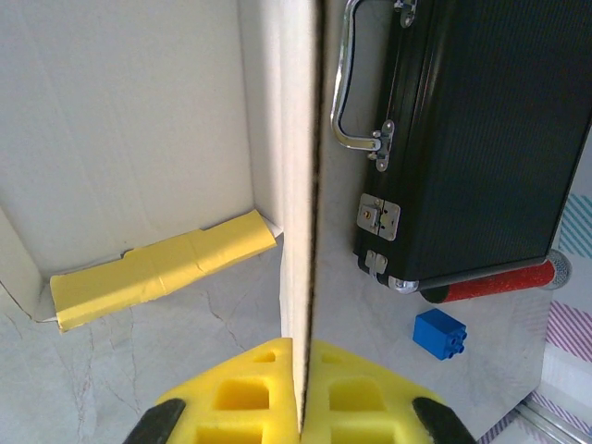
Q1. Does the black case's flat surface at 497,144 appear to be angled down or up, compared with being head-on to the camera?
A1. Down.

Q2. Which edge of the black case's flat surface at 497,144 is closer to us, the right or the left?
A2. The left edge.

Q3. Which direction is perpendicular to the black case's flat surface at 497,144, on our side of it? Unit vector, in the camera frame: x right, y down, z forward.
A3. [0.50, 0.29, -0.82]

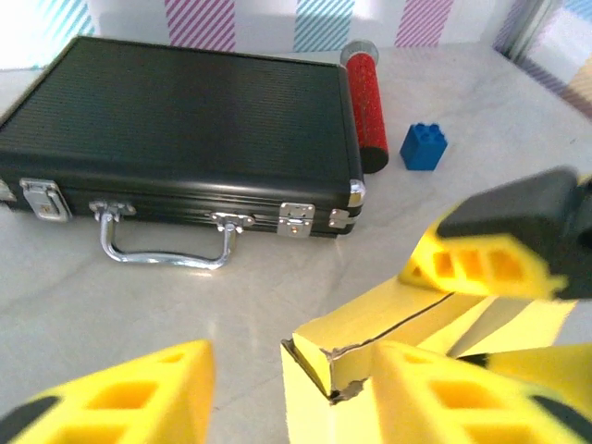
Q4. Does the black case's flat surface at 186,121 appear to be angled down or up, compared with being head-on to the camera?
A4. Up.

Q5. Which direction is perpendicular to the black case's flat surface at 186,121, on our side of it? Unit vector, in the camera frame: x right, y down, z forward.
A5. [0.11, -0.64, -0.76]

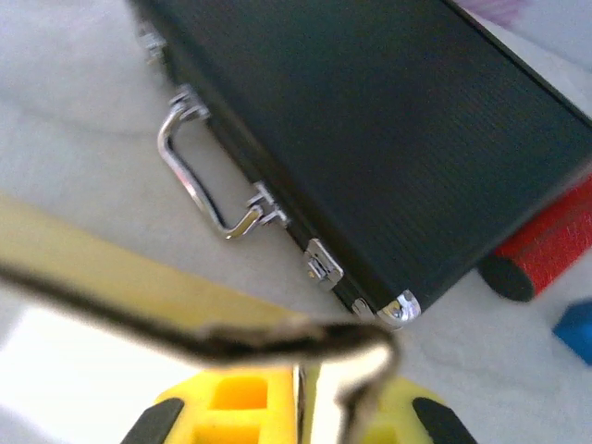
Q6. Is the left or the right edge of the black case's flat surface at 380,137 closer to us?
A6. The left edge.

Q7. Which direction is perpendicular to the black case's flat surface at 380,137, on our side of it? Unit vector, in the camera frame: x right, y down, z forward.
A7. [0.12, -0.40, -0.91]

